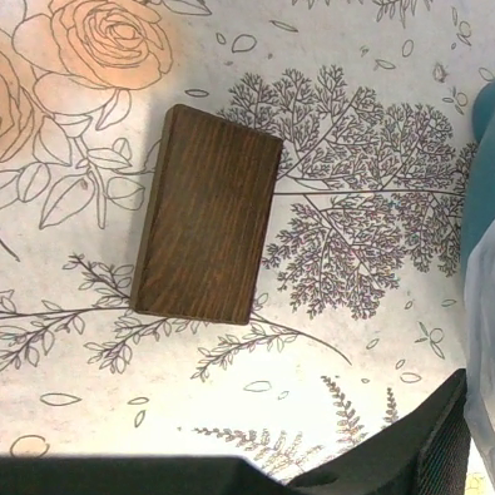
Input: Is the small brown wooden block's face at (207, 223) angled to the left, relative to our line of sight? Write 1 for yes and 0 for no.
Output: 0
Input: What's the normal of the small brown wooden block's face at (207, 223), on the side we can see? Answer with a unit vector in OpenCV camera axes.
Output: x=0.26, y=0.04, z=-0.96
